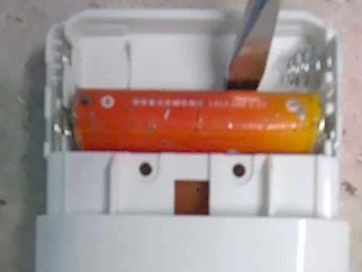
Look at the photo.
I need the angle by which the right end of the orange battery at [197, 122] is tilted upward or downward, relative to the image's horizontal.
down by 1 degree
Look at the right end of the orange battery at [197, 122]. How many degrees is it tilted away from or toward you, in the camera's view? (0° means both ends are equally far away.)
toward by 1 degree
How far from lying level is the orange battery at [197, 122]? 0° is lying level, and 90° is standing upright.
2 degrees
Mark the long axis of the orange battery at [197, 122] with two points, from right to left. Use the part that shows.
[323, 124] and [73, 120]
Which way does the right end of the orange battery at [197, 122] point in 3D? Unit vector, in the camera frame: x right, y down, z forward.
x=1.00, y=0.02, z=-0.04
